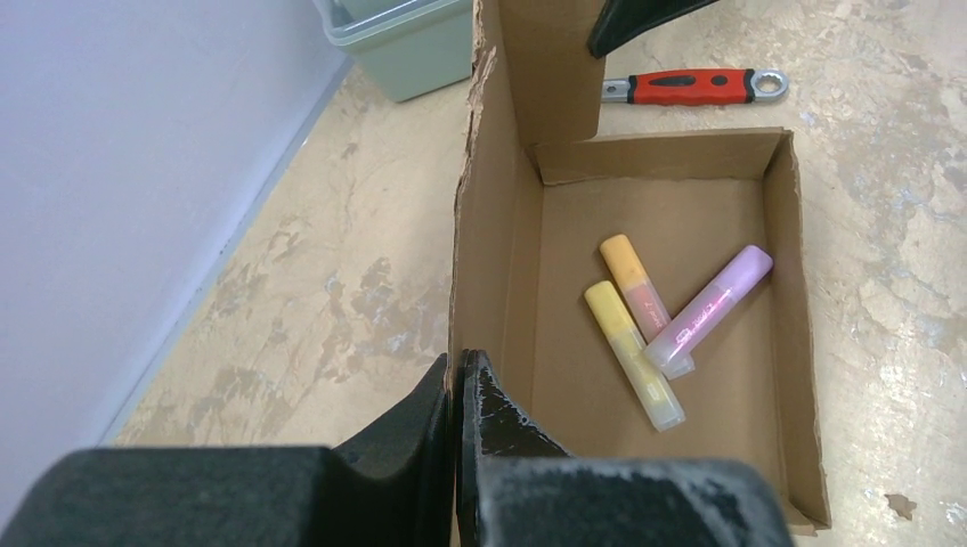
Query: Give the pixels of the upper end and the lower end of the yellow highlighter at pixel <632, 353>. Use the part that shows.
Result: <595, 284> and <671, 427>
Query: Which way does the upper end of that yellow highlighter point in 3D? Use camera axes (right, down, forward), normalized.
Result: (-0.37, -0.84, 0.40)
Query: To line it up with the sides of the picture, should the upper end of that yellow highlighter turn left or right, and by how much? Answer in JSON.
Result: {"turn": "right", "degrees": 28}
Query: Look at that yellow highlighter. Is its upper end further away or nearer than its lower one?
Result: Further away
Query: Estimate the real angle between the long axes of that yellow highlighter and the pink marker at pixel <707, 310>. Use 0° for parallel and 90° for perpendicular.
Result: 70 degrees
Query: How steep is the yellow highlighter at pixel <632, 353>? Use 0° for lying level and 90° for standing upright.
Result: 3 degrees
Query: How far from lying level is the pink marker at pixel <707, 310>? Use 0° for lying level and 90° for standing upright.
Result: 2 degrees
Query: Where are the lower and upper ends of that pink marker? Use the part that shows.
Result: <654, 364> and <763, 251>
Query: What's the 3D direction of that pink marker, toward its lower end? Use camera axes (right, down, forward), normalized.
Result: (-0.71, 0.71, -0.02)
